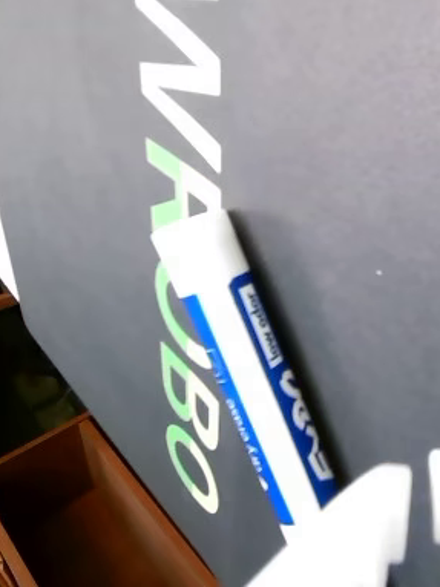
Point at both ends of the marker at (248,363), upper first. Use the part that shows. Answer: (189,217) and (313,521)
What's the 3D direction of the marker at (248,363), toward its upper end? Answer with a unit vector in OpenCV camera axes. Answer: [-0.38, -0.92, -0.07]
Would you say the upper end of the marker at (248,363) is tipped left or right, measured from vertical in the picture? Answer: Left
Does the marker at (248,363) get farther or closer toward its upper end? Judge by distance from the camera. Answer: Closer
